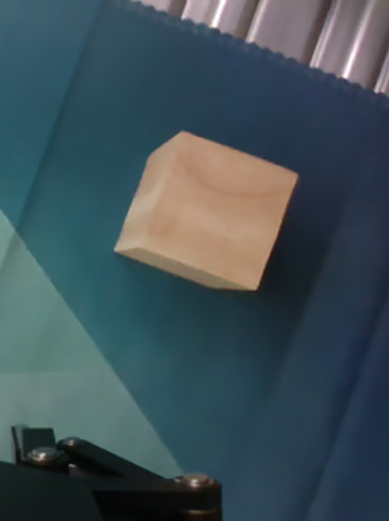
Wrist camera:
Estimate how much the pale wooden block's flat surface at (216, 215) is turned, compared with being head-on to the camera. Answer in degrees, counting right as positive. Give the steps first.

Normal (right, down, forward): (0.27, -0.02, -0.96)
Result: 17

